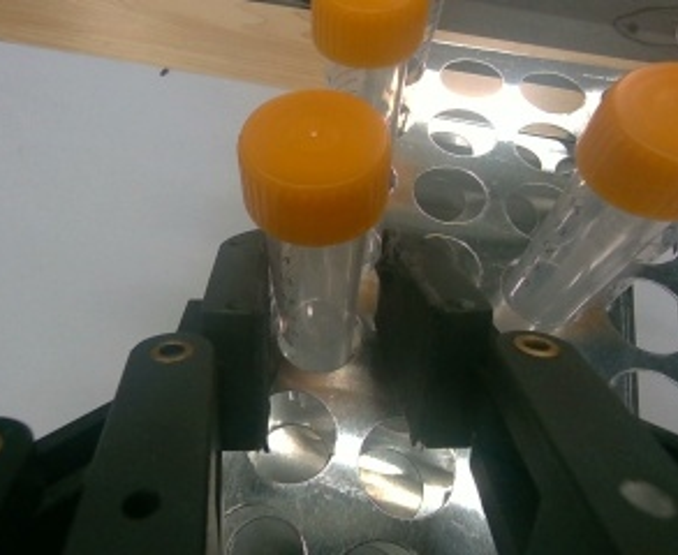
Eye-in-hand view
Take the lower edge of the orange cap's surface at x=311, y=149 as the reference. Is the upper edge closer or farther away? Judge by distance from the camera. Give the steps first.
Normal (right, down, forward): (0.06, -0.47, -0.88)
Result: Farther away.
